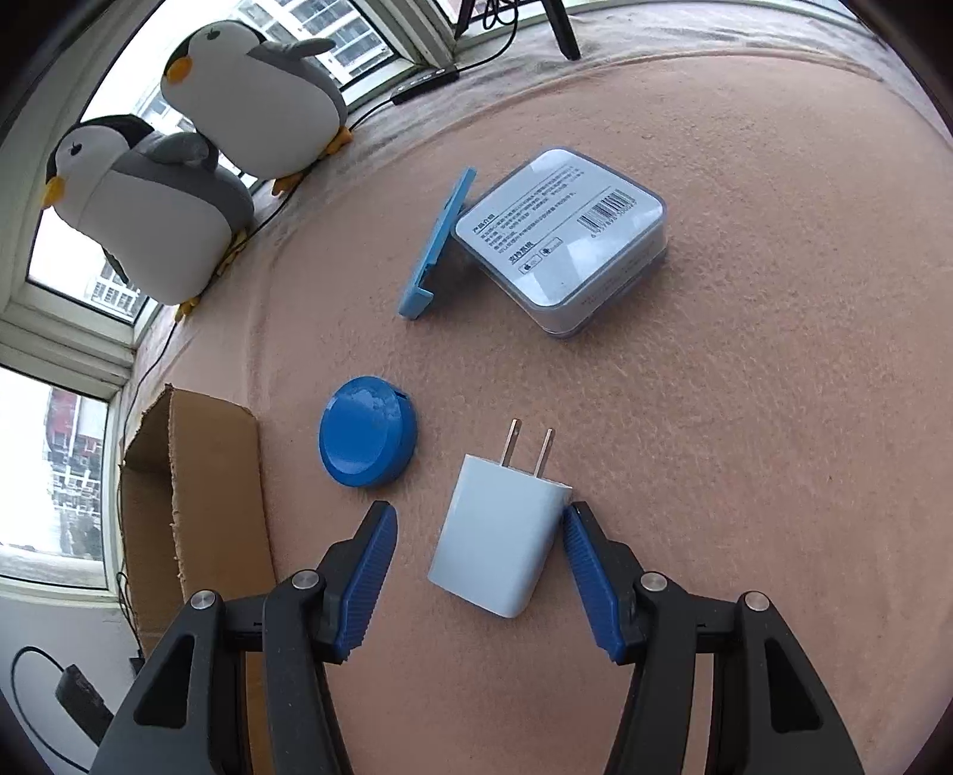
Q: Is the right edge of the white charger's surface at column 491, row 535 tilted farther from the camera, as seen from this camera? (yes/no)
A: no
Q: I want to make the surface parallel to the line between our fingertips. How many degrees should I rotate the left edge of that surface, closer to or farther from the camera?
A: turn it closer to the camera by 25°
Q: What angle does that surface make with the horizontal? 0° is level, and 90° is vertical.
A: 2°
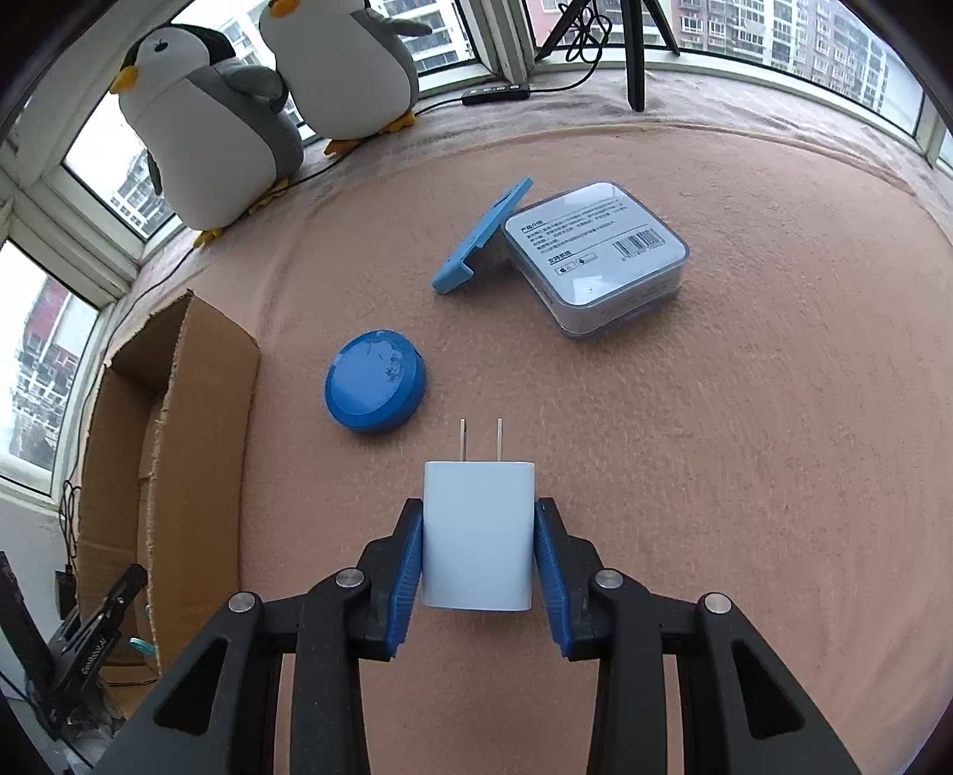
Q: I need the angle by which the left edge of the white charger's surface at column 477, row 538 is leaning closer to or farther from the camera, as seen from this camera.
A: farther from the camera by 7°
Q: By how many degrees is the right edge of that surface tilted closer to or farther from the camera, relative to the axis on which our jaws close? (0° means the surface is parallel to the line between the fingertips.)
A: closer to the camera by 7°
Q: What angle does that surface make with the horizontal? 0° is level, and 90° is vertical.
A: 8°
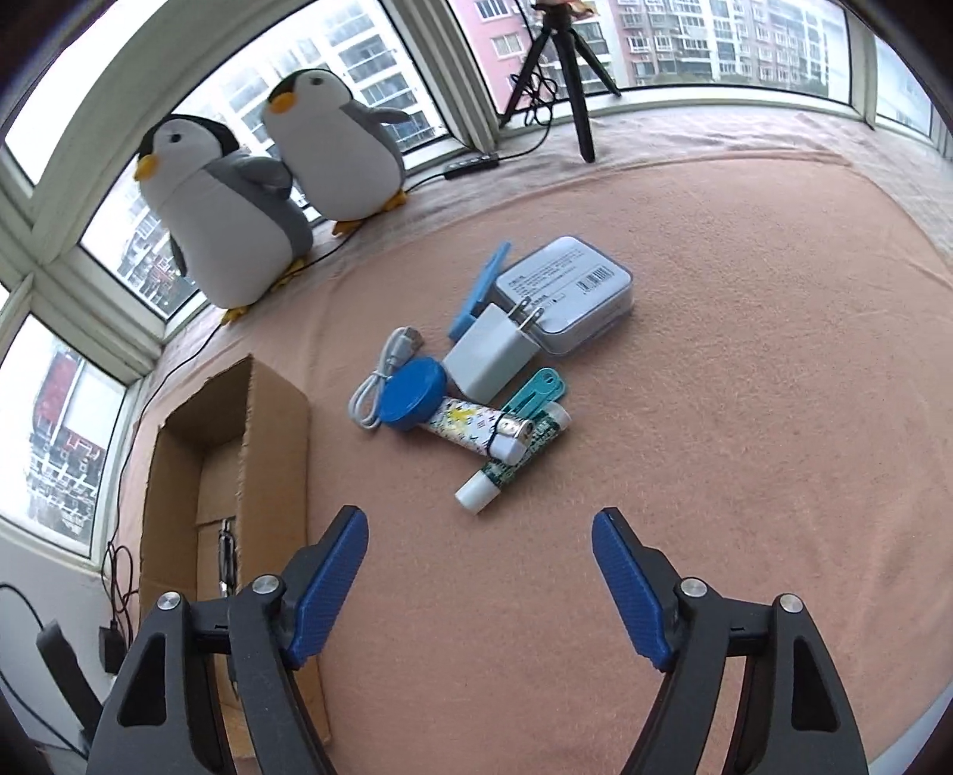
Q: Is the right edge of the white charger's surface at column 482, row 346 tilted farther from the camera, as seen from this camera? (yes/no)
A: no
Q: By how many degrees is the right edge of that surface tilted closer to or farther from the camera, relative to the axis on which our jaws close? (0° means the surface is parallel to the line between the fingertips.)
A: closer to the camera by 36°
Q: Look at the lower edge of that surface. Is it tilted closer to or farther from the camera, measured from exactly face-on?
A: closer to the camera
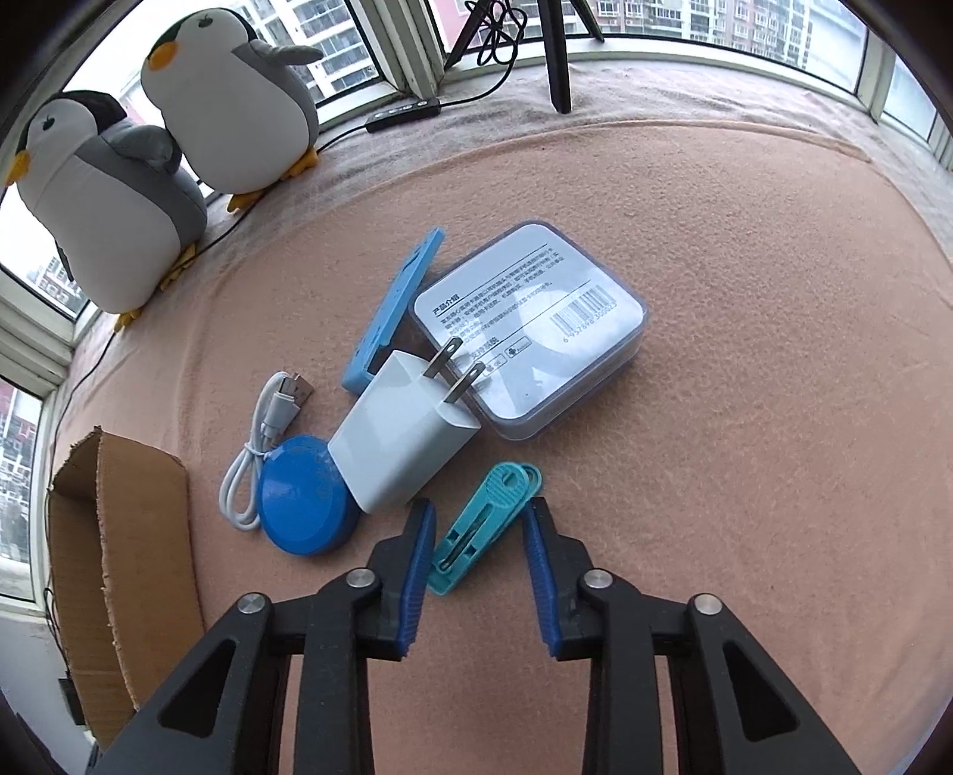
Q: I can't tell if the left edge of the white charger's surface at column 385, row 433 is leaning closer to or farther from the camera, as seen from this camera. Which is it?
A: farther from the camera
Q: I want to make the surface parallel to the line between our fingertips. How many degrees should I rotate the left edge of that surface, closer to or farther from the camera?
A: turn it closer to the camera by 27°
